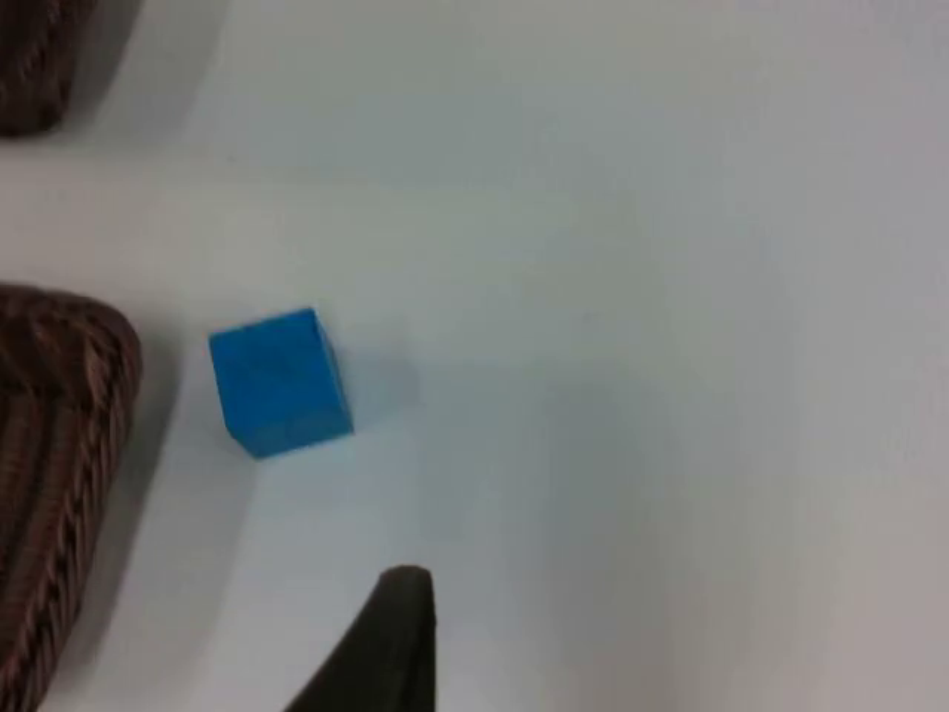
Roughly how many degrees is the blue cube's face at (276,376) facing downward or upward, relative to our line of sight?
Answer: 22 deg upward
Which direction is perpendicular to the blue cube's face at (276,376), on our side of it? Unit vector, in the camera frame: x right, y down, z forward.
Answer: [-0.02, -0.39, -0.92]
